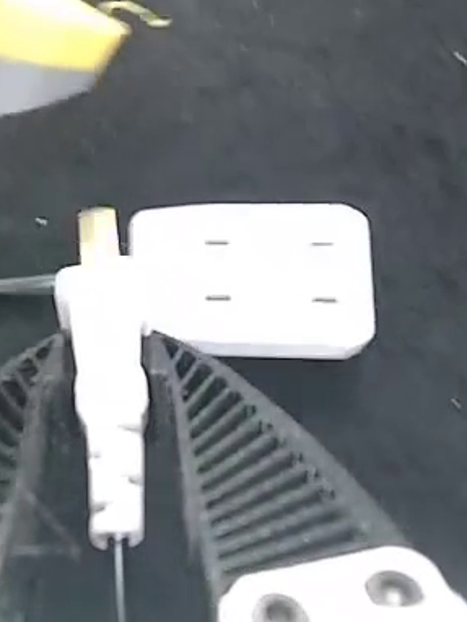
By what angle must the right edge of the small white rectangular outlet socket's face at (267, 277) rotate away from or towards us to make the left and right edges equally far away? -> turn it towards us by 6°
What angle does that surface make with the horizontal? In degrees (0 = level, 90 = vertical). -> 2°
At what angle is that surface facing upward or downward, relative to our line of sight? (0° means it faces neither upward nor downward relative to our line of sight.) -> upward by 14°
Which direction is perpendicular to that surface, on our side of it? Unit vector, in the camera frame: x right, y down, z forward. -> (0.06, -0.19, -0.98)
